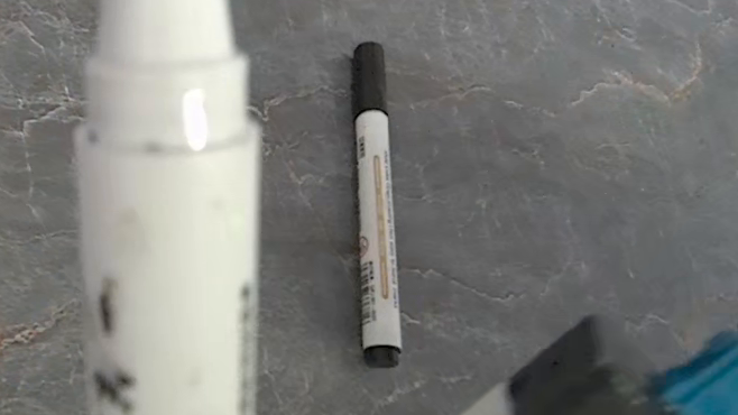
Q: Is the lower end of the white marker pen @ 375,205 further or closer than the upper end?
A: closer
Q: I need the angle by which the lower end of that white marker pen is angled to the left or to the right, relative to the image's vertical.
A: right by 3 degrees
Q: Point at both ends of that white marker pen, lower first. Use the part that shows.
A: 383,367 and 367,42
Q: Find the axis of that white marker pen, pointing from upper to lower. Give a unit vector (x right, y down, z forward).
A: x=0.04, y=0.90, z=-0.44
